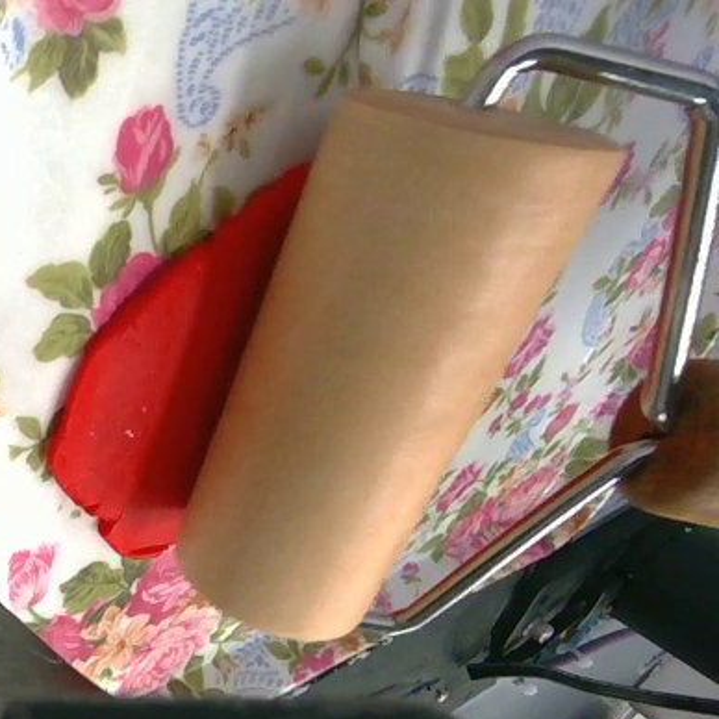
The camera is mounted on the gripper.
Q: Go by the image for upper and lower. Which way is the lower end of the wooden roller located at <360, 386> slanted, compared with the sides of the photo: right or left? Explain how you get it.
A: Ends: lower <252, 624>; upper <487, 107>
Result: Left.
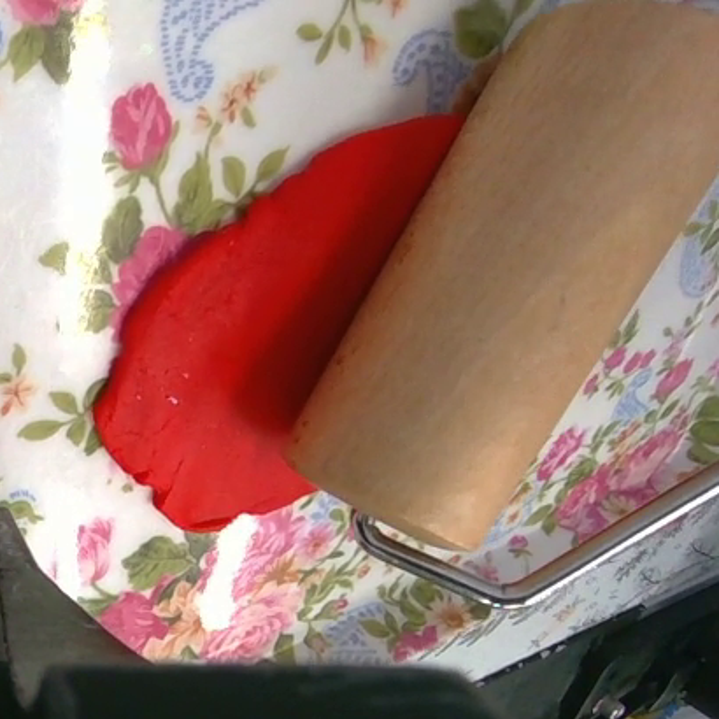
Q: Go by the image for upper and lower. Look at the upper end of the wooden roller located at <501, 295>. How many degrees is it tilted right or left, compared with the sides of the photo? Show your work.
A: Ends: upper <666, 3>; lower <378, 520>
Result: 29° right.
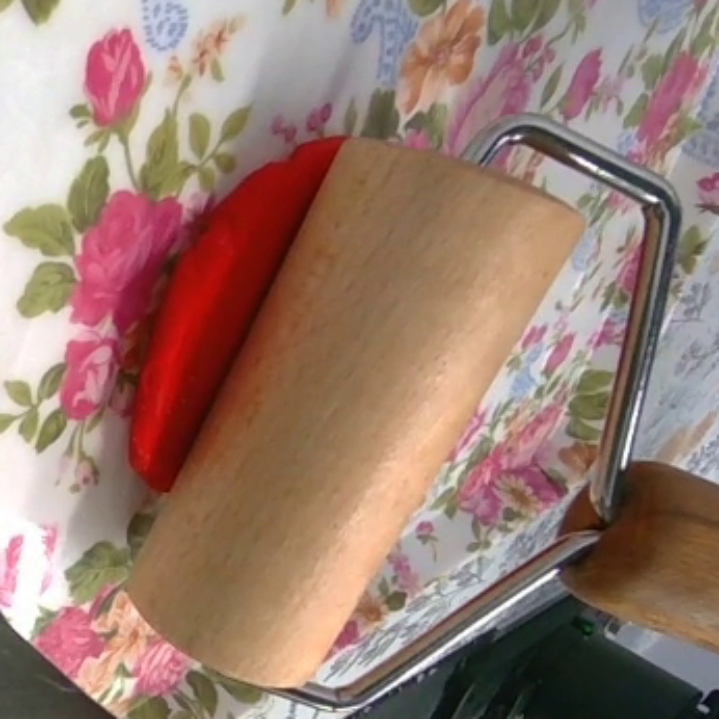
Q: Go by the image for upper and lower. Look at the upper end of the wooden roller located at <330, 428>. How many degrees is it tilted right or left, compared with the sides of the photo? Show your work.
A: Ends: upper <472, 165>; lower <203, 662>
Result: 28° right.
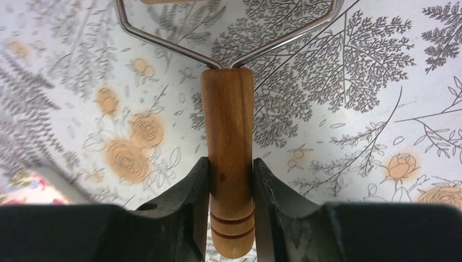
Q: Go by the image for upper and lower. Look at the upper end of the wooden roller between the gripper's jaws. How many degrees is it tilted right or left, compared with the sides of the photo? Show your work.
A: Ends: upper <227, 69>; lower <232, 258>
Result: 2° left.
